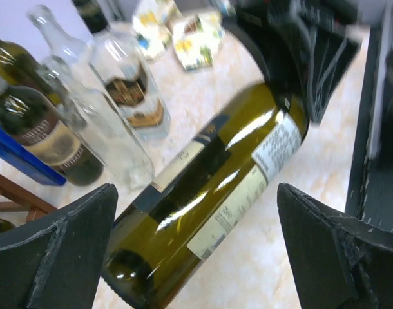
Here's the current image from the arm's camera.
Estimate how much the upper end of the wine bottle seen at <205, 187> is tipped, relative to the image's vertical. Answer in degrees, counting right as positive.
39
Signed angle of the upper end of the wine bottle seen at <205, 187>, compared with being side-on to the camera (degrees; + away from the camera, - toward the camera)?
14
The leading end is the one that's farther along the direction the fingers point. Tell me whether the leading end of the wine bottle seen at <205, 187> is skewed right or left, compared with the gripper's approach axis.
Right
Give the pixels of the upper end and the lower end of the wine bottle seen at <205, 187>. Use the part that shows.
<287, 86> and <118, 294>
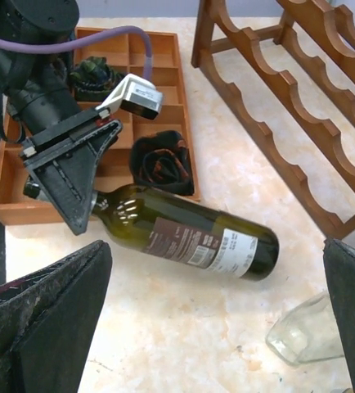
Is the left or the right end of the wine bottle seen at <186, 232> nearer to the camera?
The left end
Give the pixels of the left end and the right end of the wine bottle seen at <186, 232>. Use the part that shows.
<91, 204> and <277, 258>
